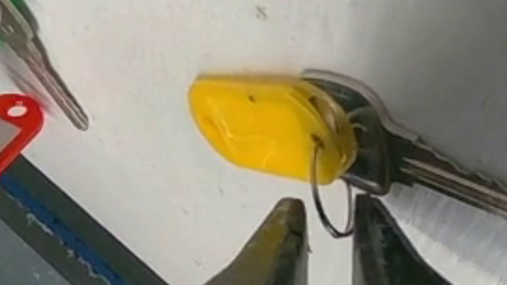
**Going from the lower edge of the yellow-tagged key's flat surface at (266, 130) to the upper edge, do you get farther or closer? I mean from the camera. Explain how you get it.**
Normal (right, down, forward): (-0.74, 0.51, -0.43)
Result: closer

